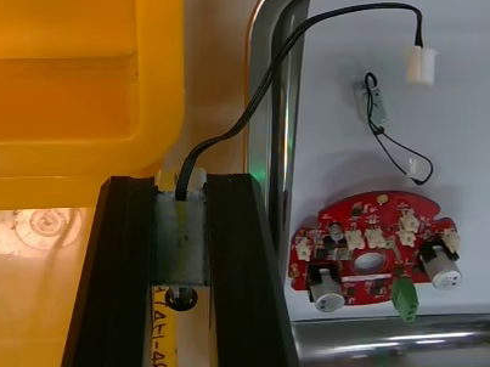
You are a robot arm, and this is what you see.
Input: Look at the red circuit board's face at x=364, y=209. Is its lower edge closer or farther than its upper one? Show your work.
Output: Normal (right, down, forward): [0.14, 0.73, -0.67]
Result: Farther
